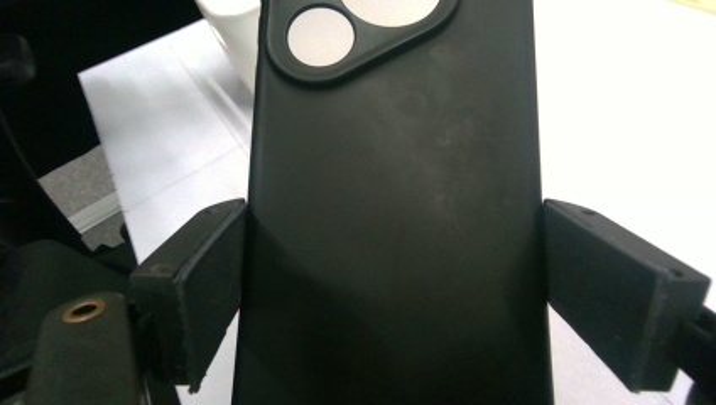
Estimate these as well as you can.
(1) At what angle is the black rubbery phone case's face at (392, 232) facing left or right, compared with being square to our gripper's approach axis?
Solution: Left by 4 degrees
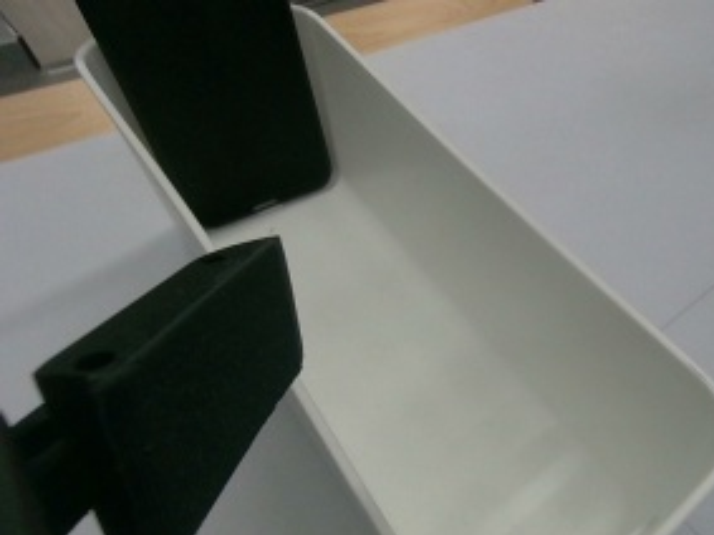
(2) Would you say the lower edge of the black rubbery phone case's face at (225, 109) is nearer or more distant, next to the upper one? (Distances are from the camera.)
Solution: More distant
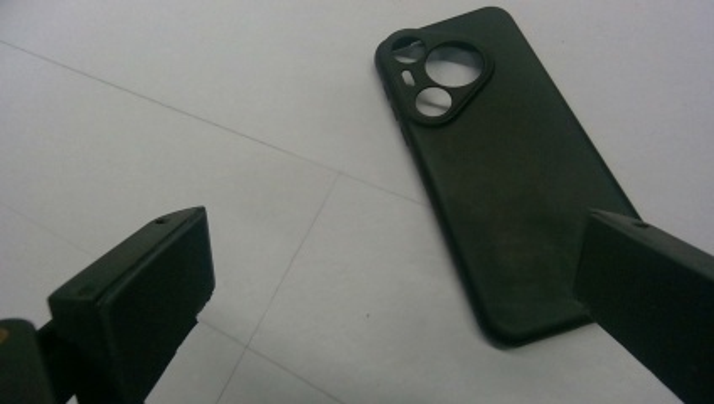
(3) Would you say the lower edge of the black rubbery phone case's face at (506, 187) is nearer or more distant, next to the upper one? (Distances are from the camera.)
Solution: Nearer
